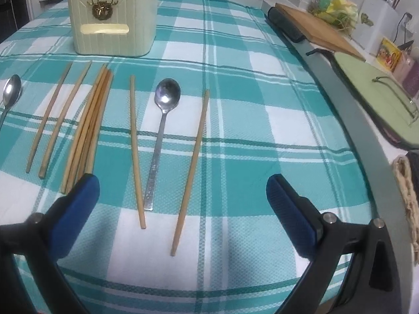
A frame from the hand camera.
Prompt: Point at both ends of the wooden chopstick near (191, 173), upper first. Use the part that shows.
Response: (208, 89) and (172, 256)

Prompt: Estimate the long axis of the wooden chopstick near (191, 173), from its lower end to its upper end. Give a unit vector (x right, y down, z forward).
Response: [0.12, -0.81, 0.57]

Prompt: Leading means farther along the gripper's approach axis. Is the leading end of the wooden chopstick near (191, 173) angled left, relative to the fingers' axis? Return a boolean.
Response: false

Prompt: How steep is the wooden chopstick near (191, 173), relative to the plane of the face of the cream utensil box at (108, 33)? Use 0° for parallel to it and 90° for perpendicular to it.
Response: 81 degrees

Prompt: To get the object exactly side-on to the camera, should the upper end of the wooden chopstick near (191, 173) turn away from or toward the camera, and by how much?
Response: turn it 35 degrees toward the camera

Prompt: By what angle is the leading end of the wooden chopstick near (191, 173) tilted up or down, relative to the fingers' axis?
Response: 29 degrees up

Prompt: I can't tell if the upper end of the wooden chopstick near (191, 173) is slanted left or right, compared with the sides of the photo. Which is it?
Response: right

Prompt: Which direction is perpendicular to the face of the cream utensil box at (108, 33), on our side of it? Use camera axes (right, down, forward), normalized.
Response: [0.03, 0.85, -0.52]

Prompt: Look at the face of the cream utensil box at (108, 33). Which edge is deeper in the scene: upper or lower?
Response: lower

